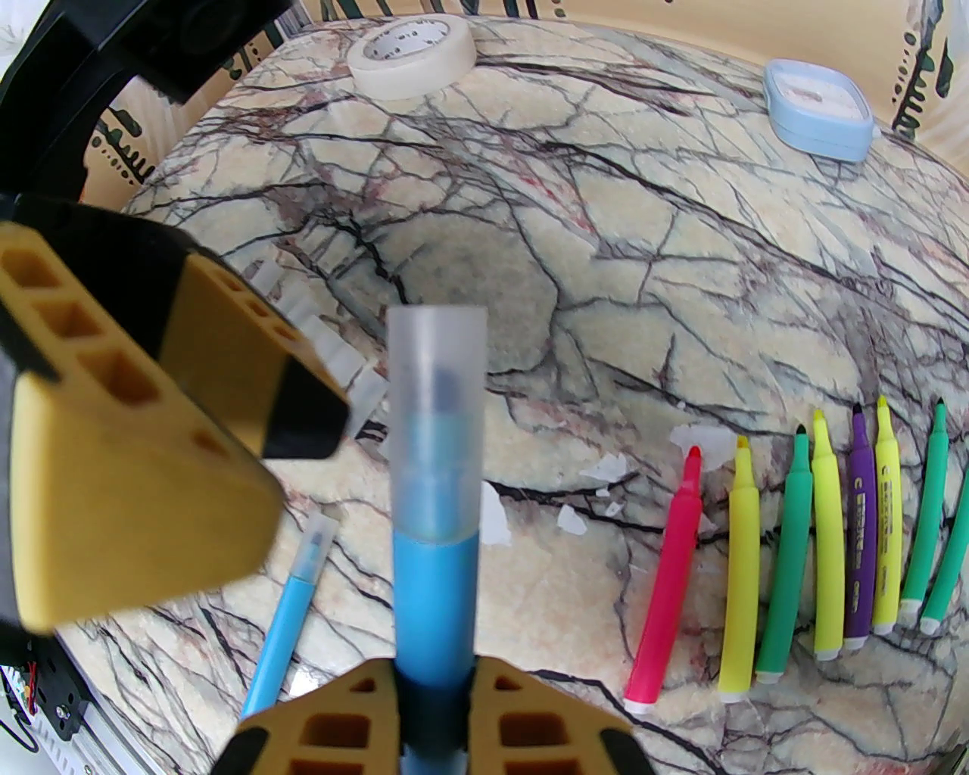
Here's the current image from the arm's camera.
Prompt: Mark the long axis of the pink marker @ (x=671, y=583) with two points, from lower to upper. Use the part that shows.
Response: (x=634, y=715) and (x=695, y=446)

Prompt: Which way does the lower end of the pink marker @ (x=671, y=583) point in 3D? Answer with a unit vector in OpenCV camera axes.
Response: [-0.24, 0.91, -0.35]

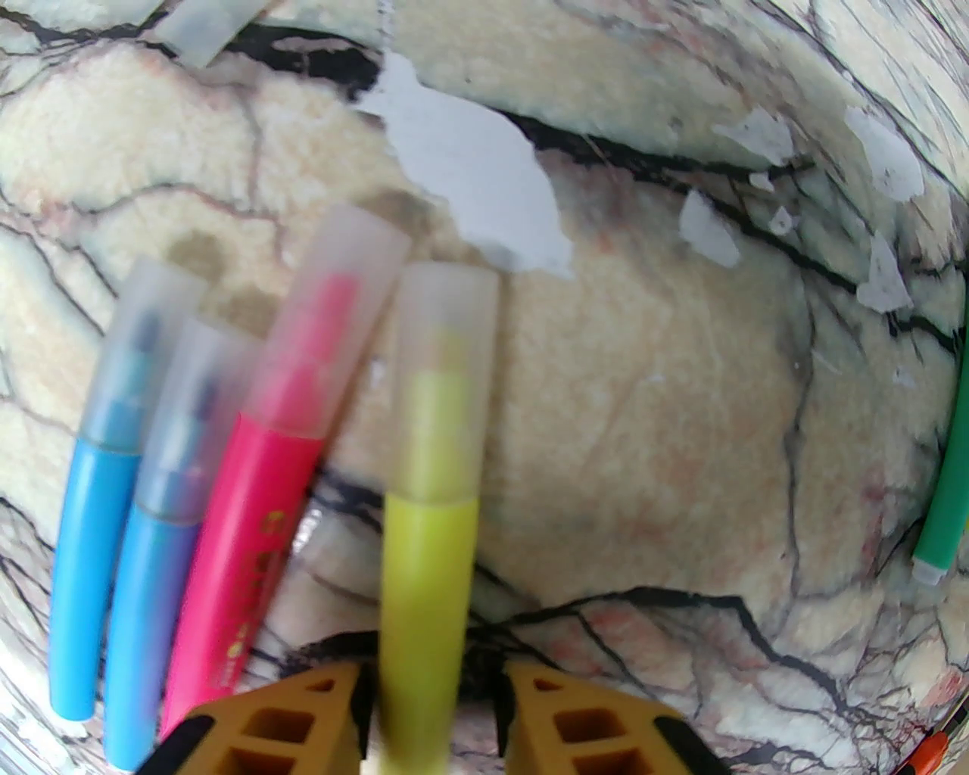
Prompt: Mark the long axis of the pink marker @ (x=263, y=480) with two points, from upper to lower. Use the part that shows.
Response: (x=368, y=212) and (x=193, y=745)

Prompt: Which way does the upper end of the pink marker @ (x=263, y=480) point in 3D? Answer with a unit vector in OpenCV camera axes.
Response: [0.38, -0.92, -0.01]

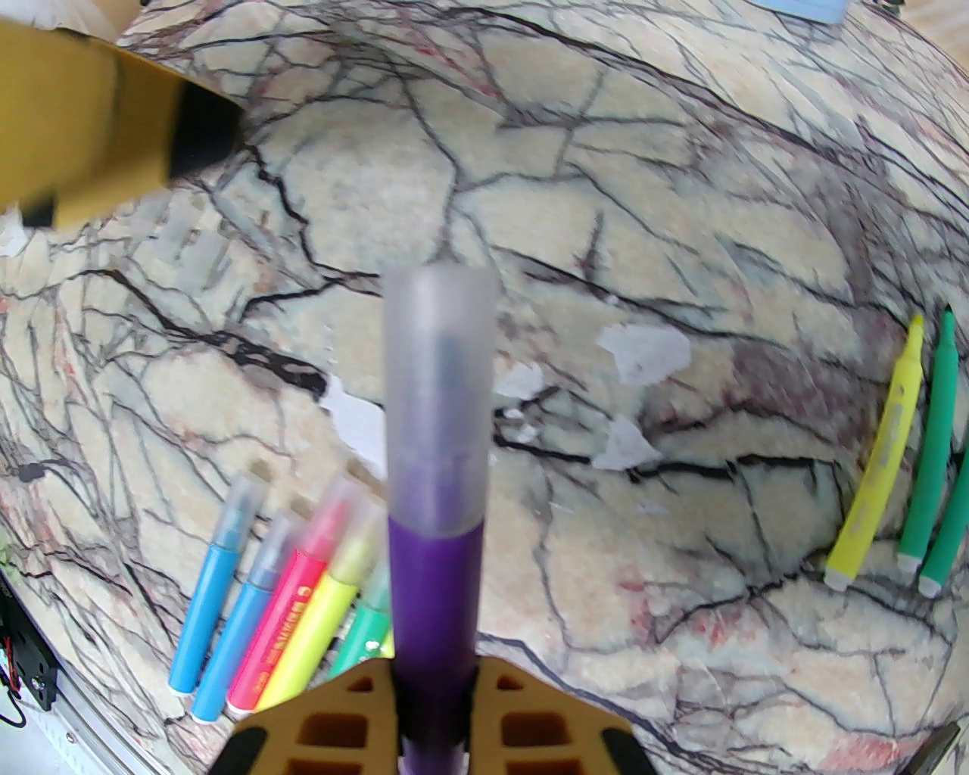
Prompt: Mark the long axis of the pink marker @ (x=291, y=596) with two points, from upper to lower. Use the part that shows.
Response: (x=352, y=477) and (x=235, y=712)

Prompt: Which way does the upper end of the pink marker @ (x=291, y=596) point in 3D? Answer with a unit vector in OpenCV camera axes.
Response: [0.46, -0.88, 0.08]

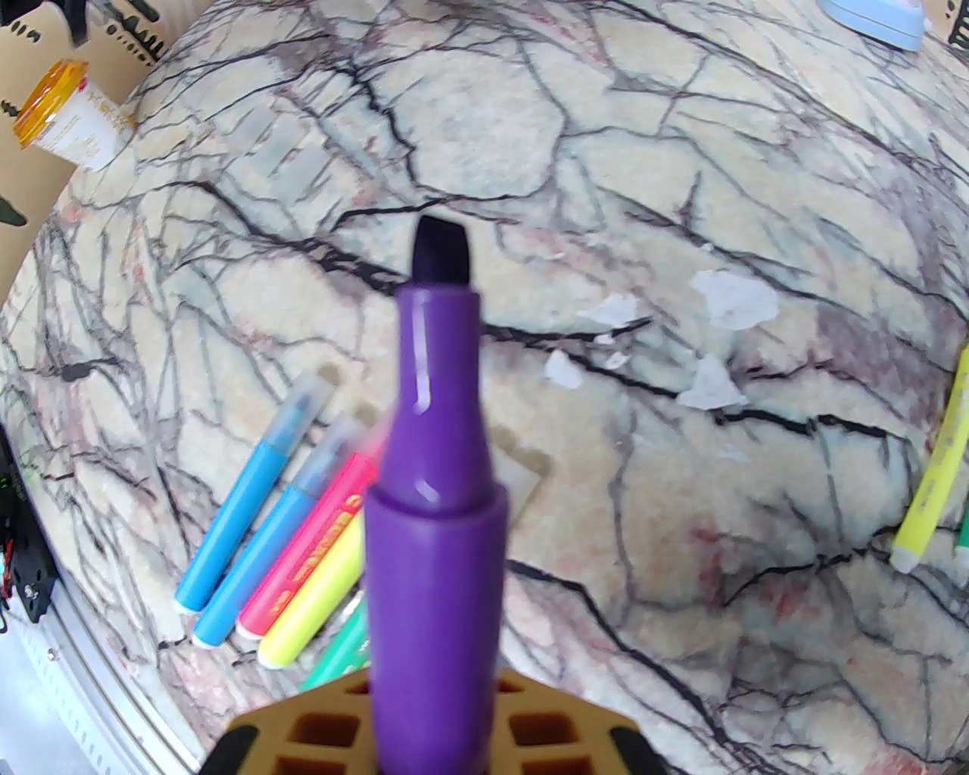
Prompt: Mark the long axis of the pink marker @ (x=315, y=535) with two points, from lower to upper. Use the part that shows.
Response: (x=247, y=638) and (x=385, y=431)

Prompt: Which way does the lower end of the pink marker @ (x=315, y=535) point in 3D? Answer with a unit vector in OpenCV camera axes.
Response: [-0.56, 0.83, -0.08]

